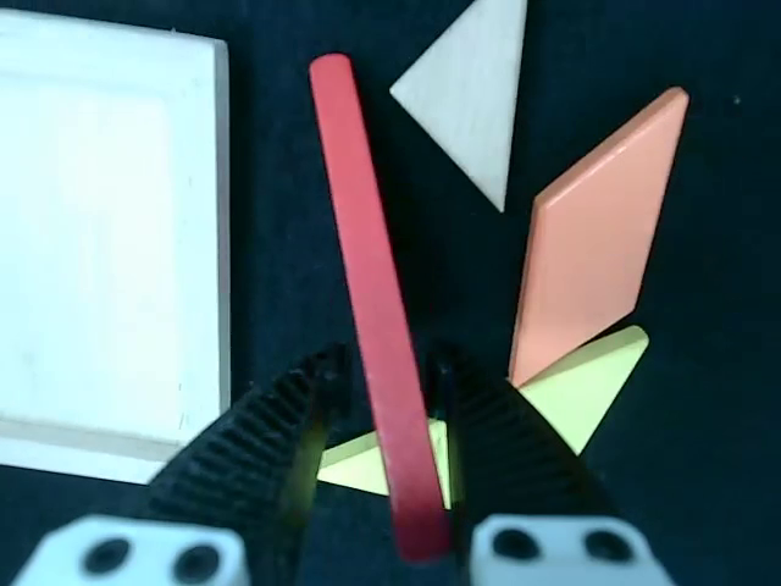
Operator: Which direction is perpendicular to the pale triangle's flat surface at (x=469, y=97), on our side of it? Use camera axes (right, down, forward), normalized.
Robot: x=-0.05, y=0.44, z=-0.90
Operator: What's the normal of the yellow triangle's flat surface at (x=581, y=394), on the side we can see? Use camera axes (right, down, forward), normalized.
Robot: x=-0.02, y=0.50, z=-0.87
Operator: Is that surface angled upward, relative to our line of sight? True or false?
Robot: False.
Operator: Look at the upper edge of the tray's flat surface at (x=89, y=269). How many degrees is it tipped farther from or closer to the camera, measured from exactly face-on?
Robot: Closer by 28°.
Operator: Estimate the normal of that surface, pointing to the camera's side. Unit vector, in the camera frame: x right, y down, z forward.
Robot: x=-0.02, y=0.46, z=-0.89
